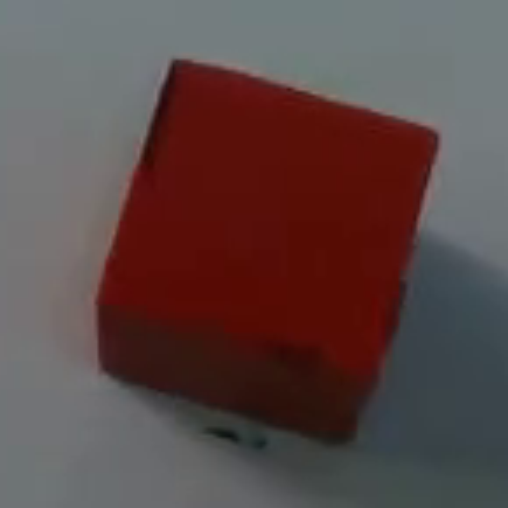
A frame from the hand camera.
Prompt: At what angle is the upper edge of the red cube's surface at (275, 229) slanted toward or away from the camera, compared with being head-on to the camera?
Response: 19 degrees away from the camera

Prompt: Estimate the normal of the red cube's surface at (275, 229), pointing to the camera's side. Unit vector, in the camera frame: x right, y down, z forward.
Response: [0.04, -0.32, -0.95]

